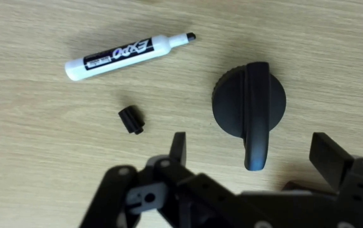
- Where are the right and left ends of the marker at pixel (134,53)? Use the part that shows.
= (195,34) and (66,73)
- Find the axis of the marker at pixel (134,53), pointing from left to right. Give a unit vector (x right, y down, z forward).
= (0.95, -0.27, -0.15)
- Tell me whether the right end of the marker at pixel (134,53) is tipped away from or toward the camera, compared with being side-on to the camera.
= Toward.
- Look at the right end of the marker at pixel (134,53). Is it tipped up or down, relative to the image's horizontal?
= Up.
